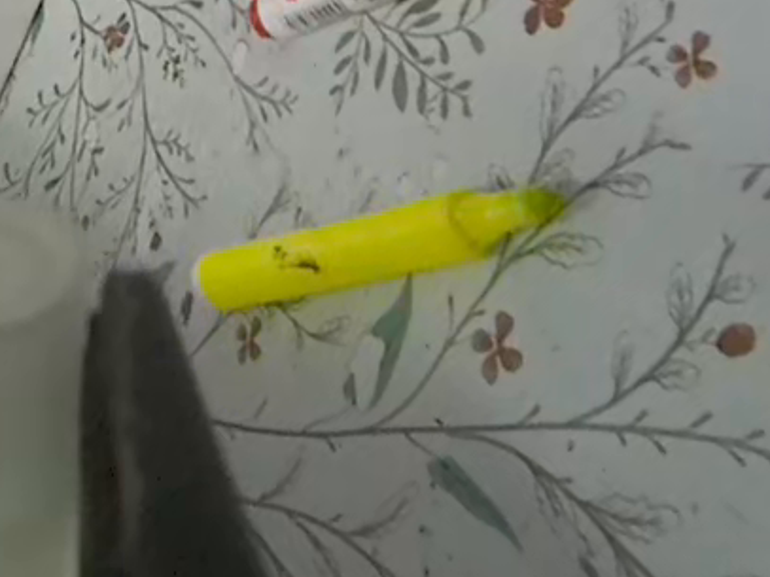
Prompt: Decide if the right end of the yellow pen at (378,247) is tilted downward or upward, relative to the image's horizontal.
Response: up

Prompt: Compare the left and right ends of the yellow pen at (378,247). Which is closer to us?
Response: right

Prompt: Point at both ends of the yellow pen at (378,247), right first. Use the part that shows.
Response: (566,202) and (197,290)

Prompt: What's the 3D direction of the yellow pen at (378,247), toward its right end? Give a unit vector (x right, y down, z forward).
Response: [0.75, -0.18, -0.64]

